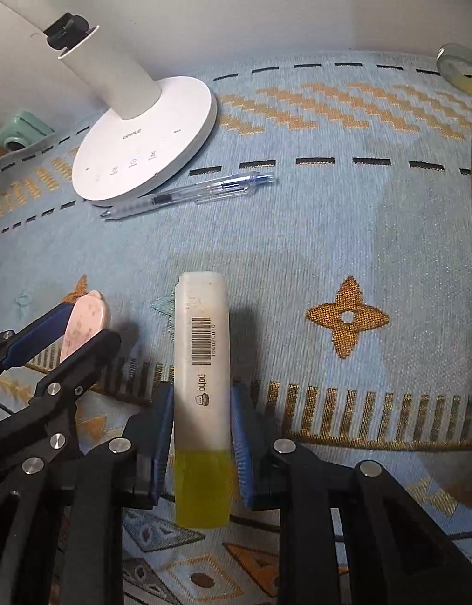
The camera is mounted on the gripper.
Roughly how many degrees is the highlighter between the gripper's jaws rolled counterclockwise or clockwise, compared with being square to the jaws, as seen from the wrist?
Counterclockwise by 1 degree.

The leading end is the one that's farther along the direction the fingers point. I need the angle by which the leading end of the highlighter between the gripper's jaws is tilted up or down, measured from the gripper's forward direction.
Up by 60 degrees.

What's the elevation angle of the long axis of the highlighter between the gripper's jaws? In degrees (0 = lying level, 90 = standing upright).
5 degrees.

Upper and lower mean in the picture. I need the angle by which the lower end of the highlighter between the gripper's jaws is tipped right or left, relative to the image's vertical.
0 degrees.

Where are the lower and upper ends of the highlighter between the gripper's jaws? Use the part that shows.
(203,529) and (201,271)

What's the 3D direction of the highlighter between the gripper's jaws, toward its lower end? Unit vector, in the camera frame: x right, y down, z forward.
[0.04, 0.95, -0.32]

